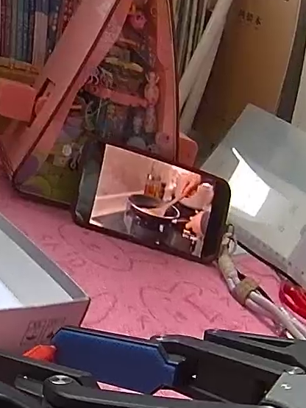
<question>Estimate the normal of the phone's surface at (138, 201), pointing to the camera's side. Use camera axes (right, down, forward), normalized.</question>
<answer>(0.38, 0.01, -0.93)</answer>
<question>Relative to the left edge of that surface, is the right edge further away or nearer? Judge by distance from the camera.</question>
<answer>Further away.</answer>
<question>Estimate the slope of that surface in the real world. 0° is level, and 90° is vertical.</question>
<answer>70 degrees.</answer>
